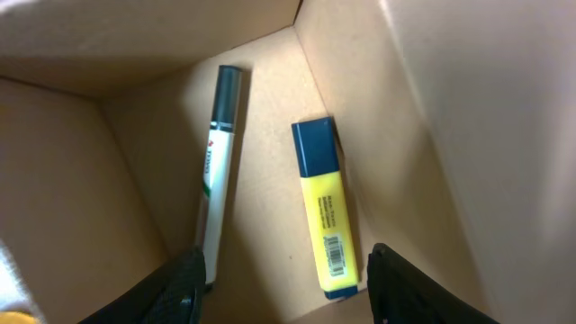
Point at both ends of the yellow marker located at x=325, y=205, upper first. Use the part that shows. x=310, y=120 and x=341, y=297
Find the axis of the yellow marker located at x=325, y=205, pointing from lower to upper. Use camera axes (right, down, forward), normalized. (-0.19, -0.98, -0.11)
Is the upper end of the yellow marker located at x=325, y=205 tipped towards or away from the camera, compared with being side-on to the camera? Towards the camera
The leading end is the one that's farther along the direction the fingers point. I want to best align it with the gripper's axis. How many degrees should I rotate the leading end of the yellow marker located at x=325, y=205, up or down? Turn it 71 degrees down
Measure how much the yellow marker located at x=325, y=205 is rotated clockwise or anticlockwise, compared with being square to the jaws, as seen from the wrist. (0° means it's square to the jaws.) 12 degrees anticlockwise
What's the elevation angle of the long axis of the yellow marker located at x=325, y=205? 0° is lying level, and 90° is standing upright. 0 degrees
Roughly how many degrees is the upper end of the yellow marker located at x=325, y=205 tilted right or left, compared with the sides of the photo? 10 degrees left
